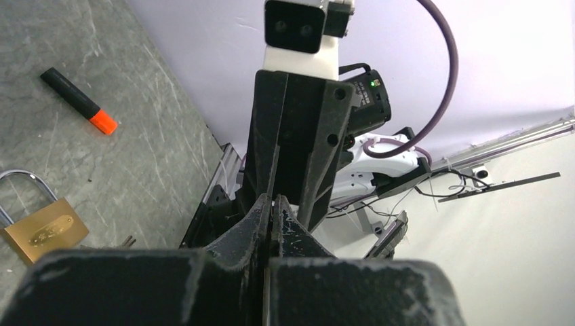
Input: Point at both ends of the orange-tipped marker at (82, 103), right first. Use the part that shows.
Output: (114, 131) and (45, 72)
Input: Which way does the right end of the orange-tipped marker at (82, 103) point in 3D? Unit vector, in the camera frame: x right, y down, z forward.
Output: [0.48, 0.64, 0.60]
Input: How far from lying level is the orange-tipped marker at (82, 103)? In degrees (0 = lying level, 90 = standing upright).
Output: 3 deg
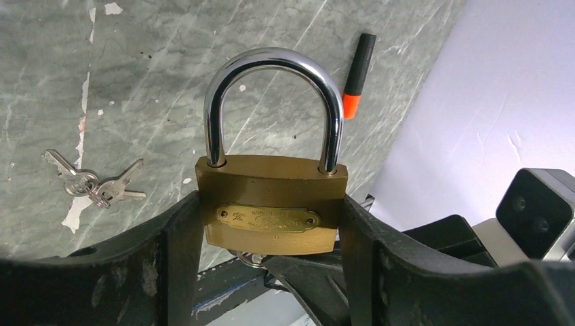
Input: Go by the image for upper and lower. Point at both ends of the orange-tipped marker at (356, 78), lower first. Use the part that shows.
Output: (346, 118) and (368, 33)
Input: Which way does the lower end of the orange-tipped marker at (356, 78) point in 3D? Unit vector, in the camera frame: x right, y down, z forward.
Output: [-0.16, 0.87, 0.46]
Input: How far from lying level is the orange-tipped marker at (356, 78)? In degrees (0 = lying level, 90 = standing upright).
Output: 4 deg
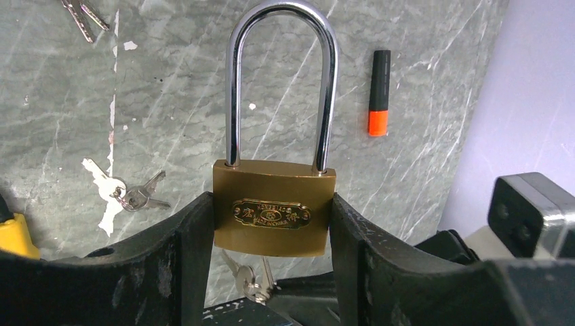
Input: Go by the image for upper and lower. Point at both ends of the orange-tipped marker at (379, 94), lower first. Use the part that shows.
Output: (376, 136) and (383, 50)
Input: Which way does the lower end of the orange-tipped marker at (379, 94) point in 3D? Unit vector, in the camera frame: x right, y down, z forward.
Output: [0.01, 0.96, 0.28]
